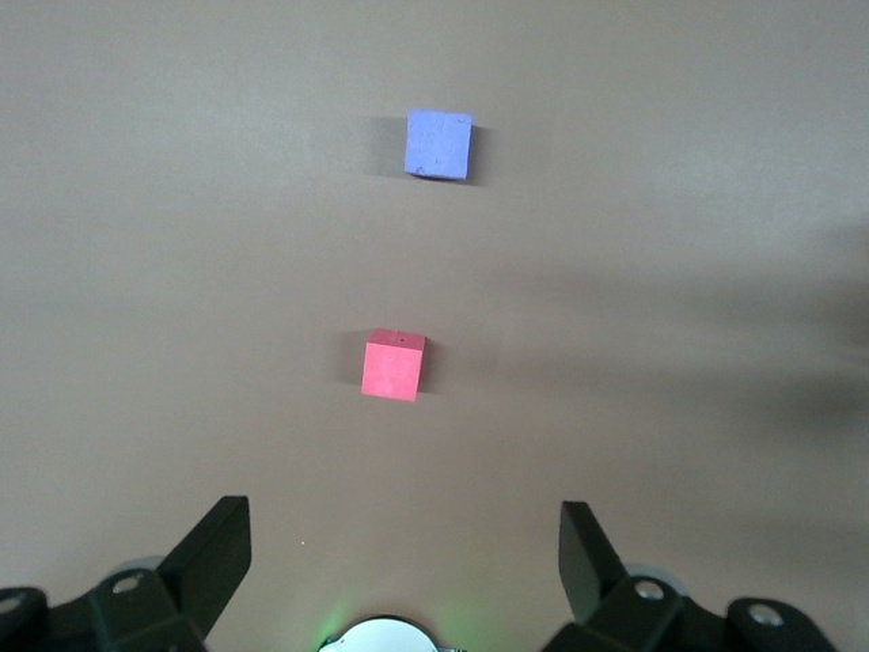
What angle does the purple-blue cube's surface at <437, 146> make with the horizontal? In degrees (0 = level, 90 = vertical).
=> 4°.
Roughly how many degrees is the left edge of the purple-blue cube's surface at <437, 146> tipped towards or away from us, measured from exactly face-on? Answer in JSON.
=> {"direction": "towards", "degrees": 2}
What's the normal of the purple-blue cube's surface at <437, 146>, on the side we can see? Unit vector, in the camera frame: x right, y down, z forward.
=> (0.02, 0.21, -0.98)
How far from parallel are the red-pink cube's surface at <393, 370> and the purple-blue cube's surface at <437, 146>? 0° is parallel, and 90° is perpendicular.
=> 3°.
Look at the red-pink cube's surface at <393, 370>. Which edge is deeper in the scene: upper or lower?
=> Lower.
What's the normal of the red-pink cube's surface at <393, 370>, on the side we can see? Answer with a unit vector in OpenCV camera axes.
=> (-0.03, 0.23, -0.97)
